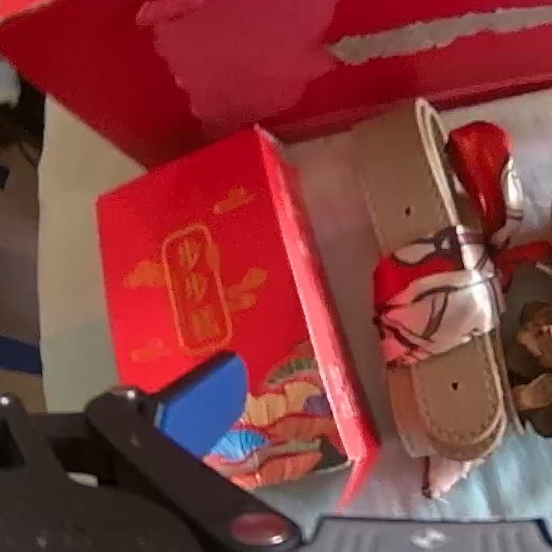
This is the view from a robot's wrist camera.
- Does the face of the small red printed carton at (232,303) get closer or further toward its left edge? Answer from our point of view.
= further
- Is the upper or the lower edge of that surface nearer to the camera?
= lower
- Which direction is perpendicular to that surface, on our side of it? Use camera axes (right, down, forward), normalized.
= (-0.37, -0.18, -0.91)
